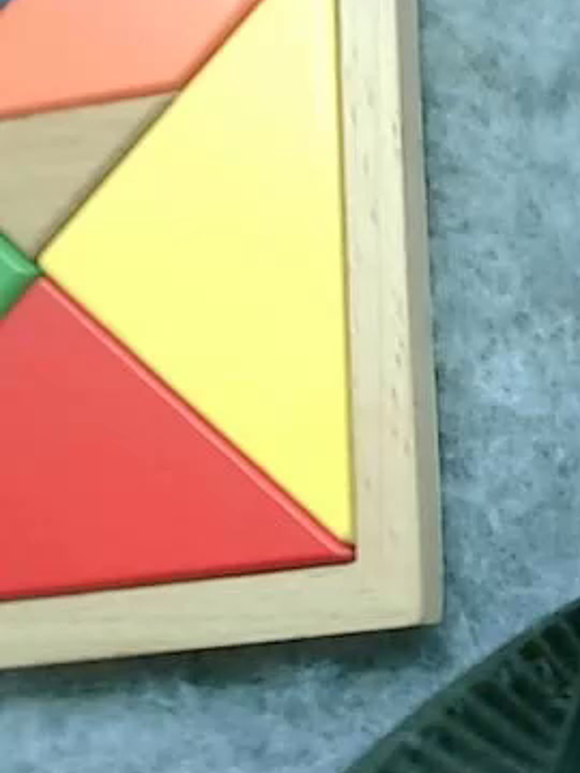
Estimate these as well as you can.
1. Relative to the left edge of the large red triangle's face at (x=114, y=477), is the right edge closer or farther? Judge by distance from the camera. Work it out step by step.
Normal (right, down, forward): [-0.50, -0.19, -0.84]
Result: closer
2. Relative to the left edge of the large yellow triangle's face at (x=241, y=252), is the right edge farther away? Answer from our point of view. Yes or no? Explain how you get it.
Normal (right, down, forward): [-0.49, -0.20, -0.85]
Result: no
